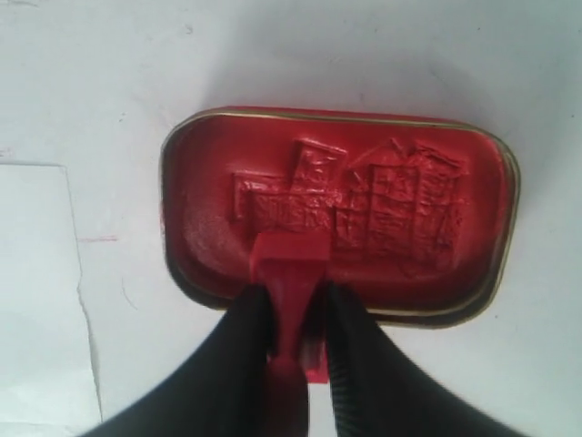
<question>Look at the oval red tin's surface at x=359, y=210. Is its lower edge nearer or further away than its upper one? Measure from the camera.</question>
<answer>Further away</answer>
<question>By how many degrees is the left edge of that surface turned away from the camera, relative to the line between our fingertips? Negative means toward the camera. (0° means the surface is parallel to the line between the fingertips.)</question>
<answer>4</answer>
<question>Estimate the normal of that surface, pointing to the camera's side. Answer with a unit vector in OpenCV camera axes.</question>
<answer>(-0.07, 0.32, -0.94)</answer>
